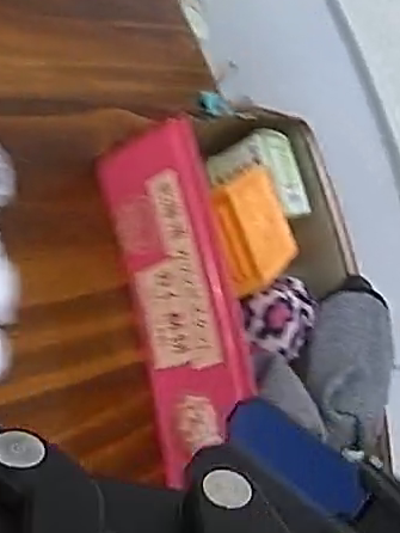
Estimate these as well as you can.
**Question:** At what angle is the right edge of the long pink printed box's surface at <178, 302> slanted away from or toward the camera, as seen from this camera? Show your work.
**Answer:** Normal (right, down, forward): (-0.55, 0.09, -0.83)
Result: Toward the camera by 36 degrees

